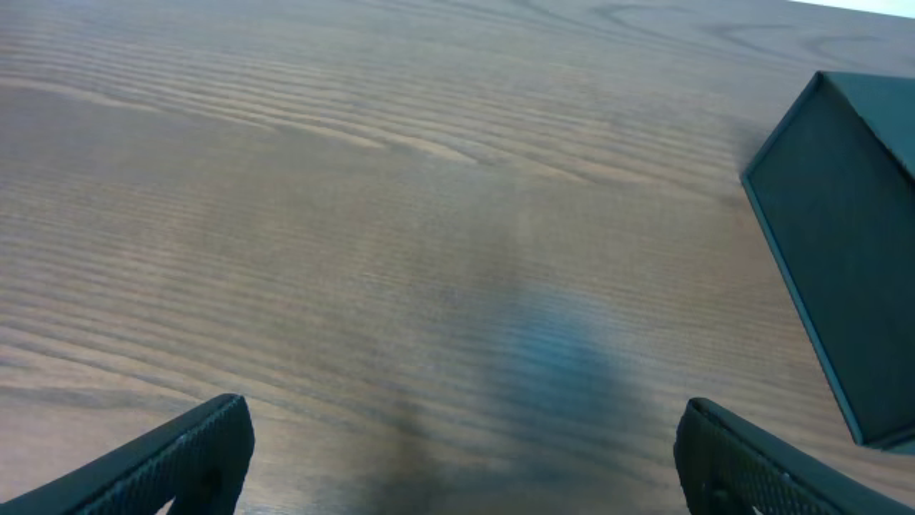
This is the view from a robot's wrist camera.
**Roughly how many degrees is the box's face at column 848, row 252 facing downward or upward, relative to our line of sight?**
7° upward.

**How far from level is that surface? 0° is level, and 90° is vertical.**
89°.

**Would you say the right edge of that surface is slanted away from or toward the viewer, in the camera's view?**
Toward the viewer.

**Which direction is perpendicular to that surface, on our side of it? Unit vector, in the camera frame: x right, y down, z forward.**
x=-1.00, y=-0.08, z=0.00

